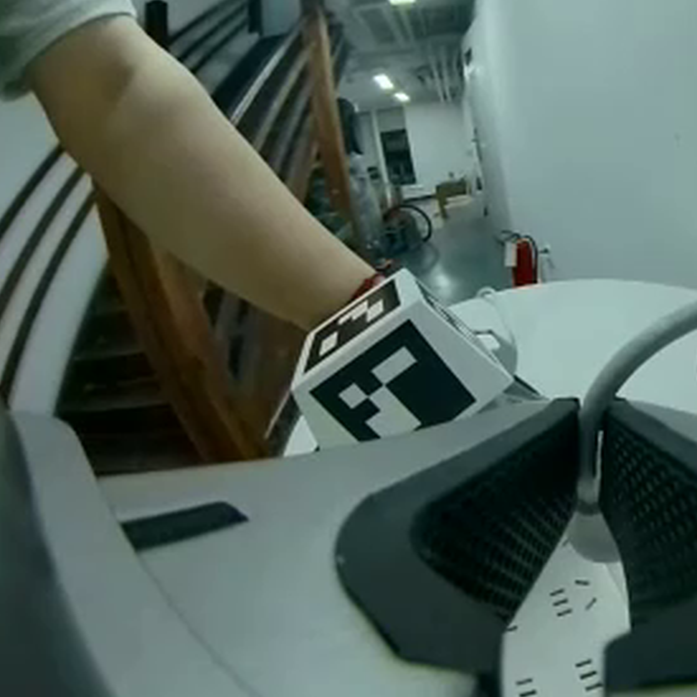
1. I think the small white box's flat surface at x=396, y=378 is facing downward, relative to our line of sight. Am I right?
yes
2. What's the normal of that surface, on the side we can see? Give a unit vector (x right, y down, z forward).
[-0.04, 0.35, -0.94]
